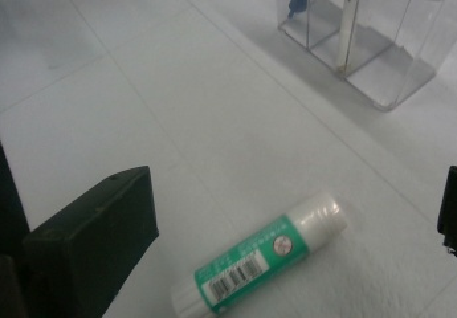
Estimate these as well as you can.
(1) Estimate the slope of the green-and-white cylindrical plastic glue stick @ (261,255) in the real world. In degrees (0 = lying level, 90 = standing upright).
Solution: 1 deg
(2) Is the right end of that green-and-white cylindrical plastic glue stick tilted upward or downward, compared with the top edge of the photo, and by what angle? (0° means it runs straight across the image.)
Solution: up by 32 deg
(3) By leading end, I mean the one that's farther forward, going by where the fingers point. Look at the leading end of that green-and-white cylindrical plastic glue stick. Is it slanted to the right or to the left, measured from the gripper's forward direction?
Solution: right
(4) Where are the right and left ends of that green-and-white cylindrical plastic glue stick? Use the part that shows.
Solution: (339,206) and (174,310)
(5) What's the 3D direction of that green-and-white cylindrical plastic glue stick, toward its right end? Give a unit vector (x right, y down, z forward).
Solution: [0.87, -0.49, 0.06]
